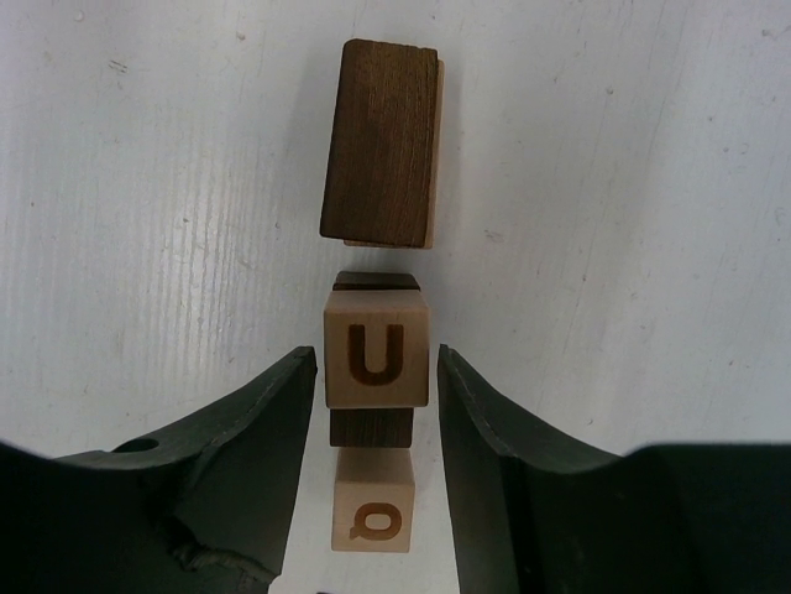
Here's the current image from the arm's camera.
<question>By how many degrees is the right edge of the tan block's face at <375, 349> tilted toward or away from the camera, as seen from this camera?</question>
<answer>1° away.</answer>
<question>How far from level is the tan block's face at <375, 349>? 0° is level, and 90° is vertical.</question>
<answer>2°.</answer>
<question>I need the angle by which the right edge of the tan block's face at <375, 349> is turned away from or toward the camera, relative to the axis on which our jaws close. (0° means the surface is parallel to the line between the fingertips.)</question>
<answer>3° away.</answer>
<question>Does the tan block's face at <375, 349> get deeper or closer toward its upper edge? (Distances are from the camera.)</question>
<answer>Closer.</answer>
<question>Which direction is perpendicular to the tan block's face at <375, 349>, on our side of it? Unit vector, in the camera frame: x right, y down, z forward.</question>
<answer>x=0.05, y=0.15, z=-0.99</answer>
